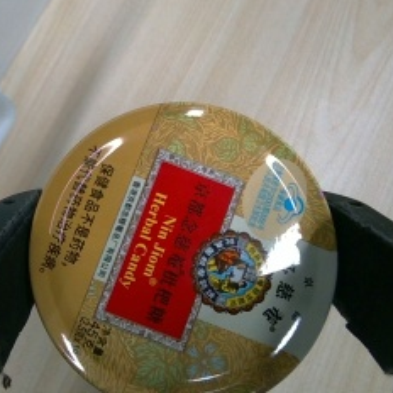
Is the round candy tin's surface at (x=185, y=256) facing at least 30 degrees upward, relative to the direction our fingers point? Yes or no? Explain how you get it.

Normal (right, down, forward): (0.13, -0.05, -0.99)
Fingers: (-0.13, -0.32, 0.94)
Result: no

